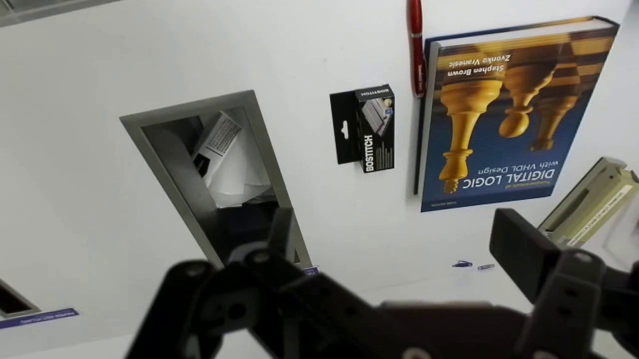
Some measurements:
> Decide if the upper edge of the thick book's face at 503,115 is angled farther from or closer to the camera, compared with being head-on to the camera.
Closer to the camera
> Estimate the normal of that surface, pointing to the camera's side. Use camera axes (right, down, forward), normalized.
(0.05, 0.64, -0.77)
